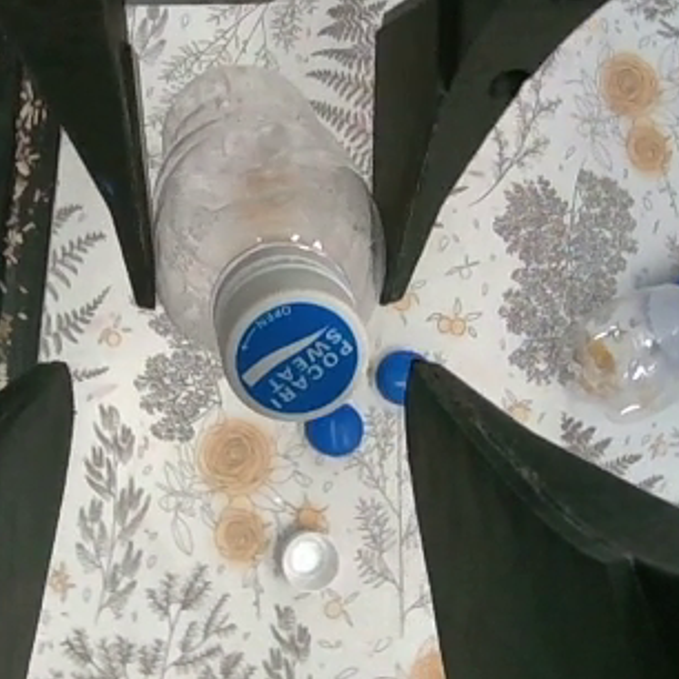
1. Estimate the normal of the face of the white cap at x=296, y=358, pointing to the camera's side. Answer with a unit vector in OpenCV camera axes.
(0.14, 0.39, -0.91)
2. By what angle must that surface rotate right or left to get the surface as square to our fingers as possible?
Turn it left by 3 deg
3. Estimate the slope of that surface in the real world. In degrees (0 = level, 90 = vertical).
25 deg
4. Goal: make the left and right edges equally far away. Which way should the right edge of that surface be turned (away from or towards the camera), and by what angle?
Turn it towards the camera by 6 deg
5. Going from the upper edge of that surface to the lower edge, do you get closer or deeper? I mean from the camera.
Deeper
